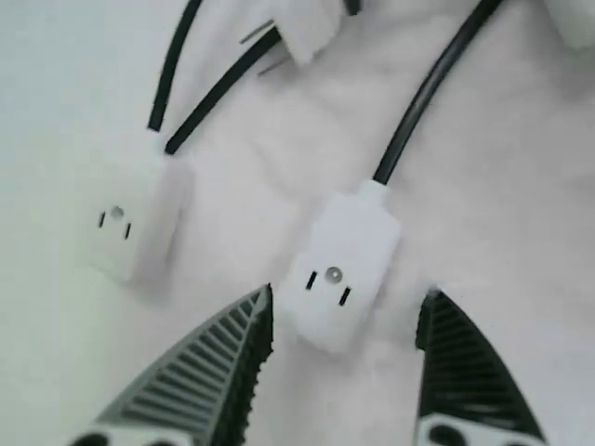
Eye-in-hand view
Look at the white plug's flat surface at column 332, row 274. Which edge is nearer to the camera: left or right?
Right

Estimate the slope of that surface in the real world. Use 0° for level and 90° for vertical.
4 degrees

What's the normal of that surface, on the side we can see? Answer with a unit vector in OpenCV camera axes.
x=-0.35, y=0.07, z=-0.94

